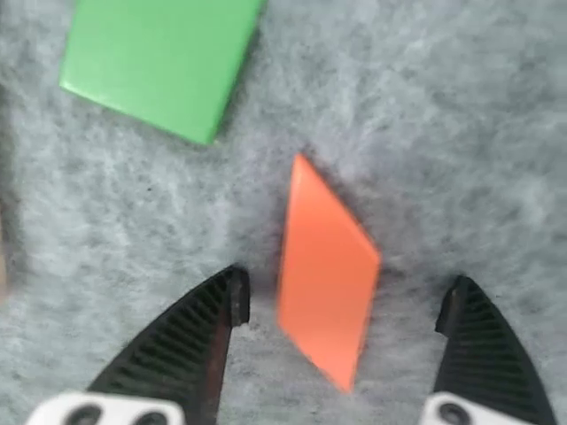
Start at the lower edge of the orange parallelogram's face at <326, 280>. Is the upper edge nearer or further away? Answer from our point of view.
nearer

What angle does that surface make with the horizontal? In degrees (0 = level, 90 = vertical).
4°

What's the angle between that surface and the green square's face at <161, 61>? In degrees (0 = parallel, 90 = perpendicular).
6°

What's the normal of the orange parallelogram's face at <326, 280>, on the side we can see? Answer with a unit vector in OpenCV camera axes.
(-0.08, 0.41, -0.91)

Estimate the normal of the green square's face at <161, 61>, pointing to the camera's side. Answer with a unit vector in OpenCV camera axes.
(0.02, 0.38, -0.93)

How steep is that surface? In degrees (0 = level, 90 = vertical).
3°

